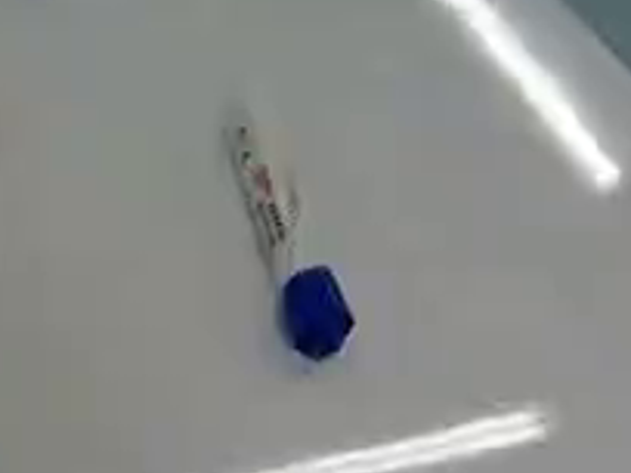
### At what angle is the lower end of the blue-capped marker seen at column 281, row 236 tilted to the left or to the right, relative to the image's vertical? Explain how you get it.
Ends: lower column 329, row 355; upper column 230, row 111
Result: 22 deg right.

